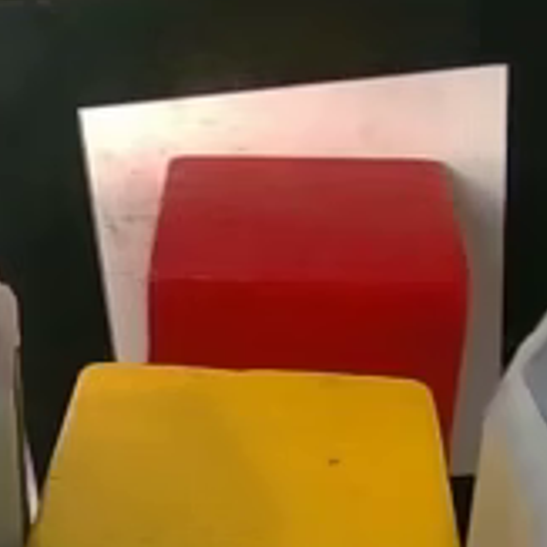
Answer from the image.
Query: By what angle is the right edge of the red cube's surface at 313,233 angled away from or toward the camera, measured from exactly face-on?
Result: 6 deg away from the camera
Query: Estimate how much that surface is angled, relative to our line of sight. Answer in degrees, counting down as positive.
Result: -64
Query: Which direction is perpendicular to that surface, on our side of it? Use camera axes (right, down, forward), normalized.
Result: (0.03, -0.89, -0.46)
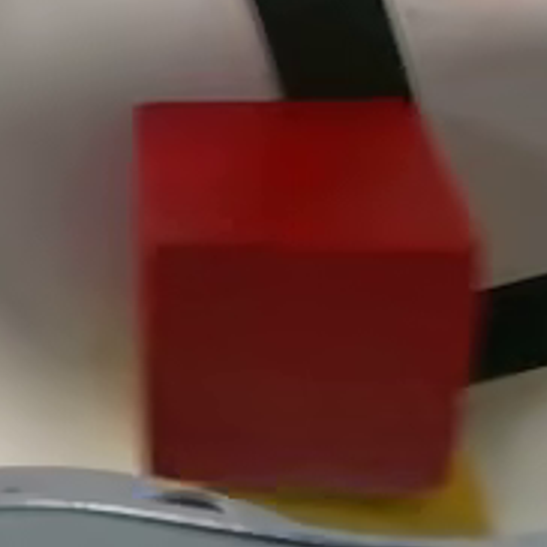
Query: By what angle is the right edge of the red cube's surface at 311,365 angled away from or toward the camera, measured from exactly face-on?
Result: 9 deg away from the camera
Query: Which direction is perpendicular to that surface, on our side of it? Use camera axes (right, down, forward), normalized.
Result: (0.10, 0.53, -0.84)
